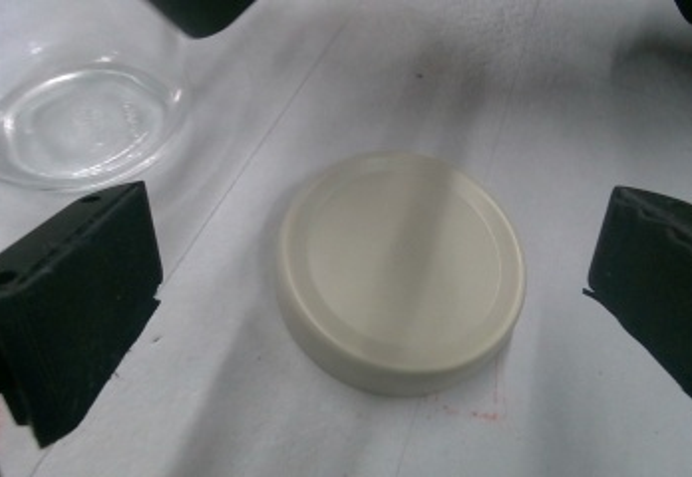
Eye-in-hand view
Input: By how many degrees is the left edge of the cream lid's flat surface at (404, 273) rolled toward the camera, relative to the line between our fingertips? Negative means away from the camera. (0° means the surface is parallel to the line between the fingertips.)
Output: 7
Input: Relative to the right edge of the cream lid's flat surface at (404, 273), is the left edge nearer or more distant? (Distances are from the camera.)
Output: nearer
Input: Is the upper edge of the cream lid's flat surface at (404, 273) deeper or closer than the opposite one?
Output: deeper
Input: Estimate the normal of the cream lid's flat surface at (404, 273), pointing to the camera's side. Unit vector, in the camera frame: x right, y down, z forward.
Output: (0.11, -0.49, -0.87)
